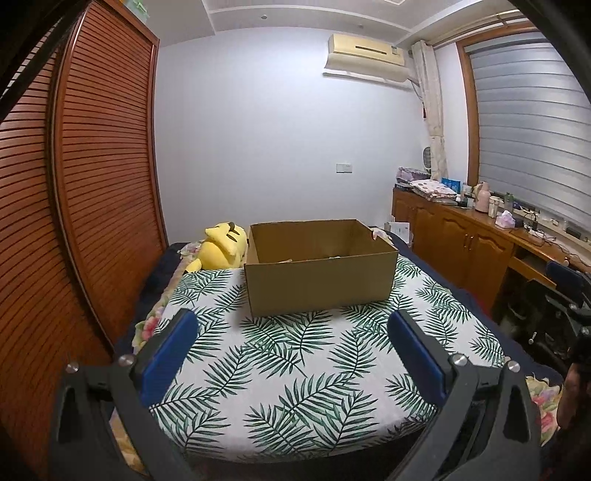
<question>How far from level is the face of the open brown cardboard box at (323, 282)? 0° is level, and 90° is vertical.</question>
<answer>87 degrees</answer>
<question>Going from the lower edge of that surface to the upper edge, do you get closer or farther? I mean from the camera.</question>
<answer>Closer</answer>
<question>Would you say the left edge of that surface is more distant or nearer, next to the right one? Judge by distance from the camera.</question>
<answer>Nearer</answer>
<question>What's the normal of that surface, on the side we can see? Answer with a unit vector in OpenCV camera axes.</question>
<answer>x=0.16, y=0.40, z=-0.90</answer>
